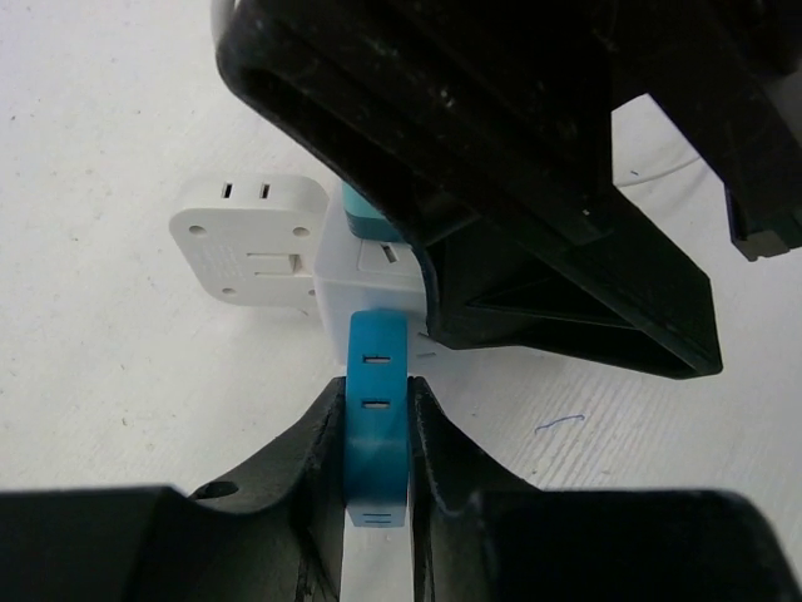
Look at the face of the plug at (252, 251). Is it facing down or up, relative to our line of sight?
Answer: down
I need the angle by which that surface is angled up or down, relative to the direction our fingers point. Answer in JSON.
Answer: {"direction": "down", "degrees": 9}
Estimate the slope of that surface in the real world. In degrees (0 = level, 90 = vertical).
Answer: 72 degrees
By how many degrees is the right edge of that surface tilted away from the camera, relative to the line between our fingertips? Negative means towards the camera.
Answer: -1
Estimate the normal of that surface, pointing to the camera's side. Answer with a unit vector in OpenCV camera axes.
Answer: x=-0.02, y=0.84, z=-0.54
